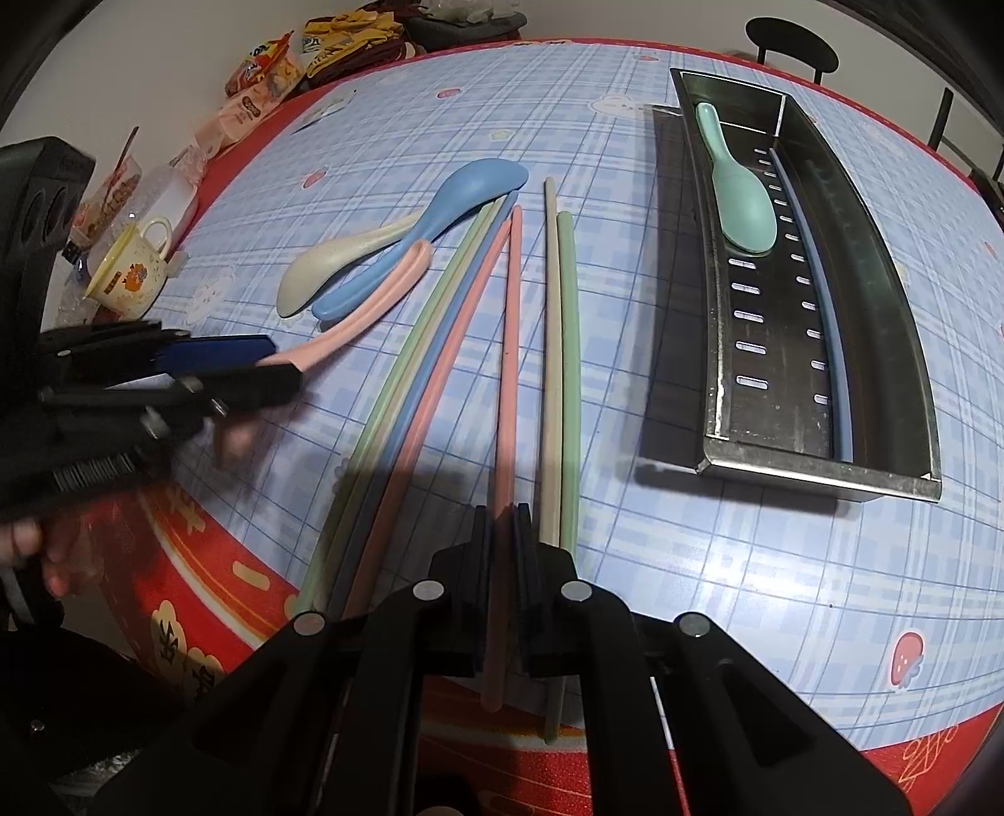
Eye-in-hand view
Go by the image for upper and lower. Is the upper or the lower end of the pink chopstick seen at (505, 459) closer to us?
Lower
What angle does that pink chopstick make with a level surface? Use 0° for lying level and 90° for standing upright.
0 degrees
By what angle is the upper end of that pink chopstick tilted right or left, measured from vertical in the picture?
3 degrees right
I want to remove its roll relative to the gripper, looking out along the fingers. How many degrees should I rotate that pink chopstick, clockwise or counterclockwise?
Turn it 3 degrees counterclockwise
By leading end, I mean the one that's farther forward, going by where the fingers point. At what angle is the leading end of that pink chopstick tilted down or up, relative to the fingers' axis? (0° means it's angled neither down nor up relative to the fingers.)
55 degrees up
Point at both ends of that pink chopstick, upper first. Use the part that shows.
(516, 204) and (493, 711)
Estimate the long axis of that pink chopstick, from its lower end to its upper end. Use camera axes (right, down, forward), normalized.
(0.05, -0.93, 0.38)
